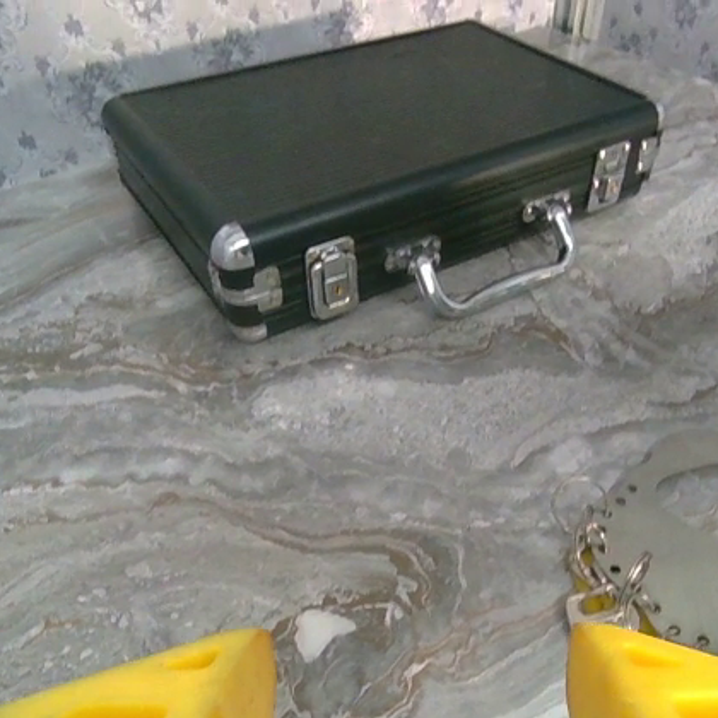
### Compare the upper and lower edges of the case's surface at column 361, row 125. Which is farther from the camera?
The upper edge.

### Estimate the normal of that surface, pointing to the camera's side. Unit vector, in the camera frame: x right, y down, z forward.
x=-0.04, y=-0.74, z=-0.68

